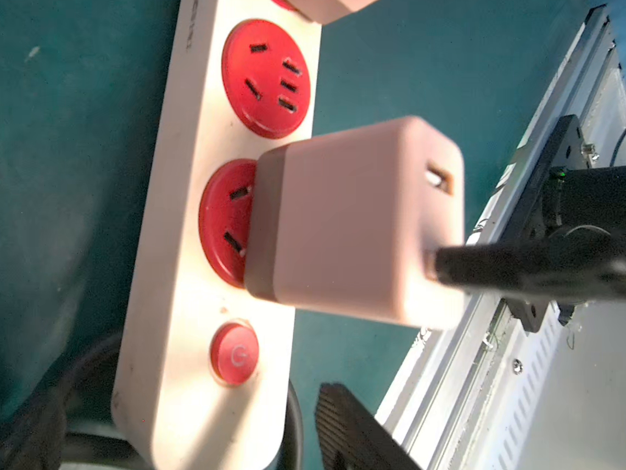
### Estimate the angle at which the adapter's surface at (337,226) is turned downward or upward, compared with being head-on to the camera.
9° upward

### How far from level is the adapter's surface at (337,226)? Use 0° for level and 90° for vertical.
83°

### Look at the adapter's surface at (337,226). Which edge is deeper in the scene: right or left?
the left edge

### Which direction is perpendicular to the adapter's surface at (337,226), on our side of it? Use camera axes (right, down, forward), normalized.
[-0.57, -0.12, -0.81]

